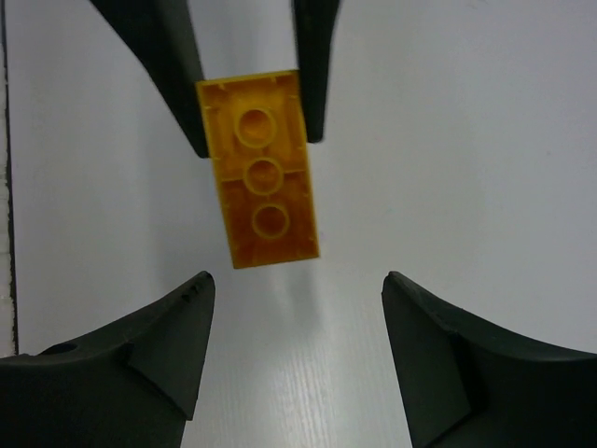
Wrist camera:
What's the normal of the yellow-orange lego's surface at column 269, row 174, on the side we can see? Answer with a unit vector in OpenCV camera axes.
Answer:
(0.06, 0.25, -0.97)
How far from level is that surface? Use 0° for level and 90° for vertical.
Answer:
24 degrees
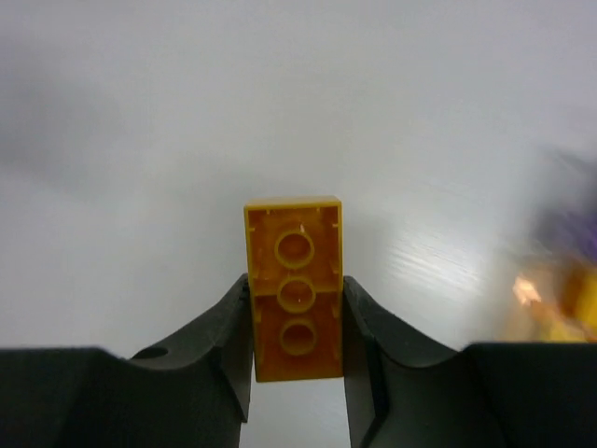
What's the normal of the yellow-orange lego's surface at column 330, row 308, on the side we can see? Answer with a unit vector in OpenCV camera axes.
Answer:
(0.01, 0.15, -0.99)
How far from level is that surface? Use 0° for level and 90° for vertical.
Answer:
17 degrees
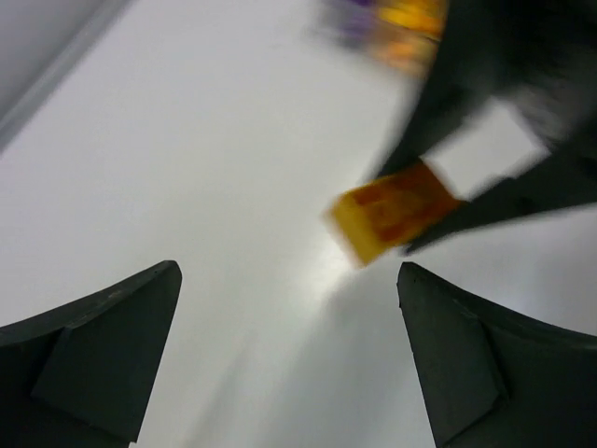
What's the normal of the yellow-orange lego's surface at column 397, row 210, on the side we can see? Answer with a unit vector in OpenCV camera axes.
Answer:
(0.28, -0.42, -0.86)
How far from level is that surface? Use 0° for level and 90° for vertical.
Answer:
22 degrees
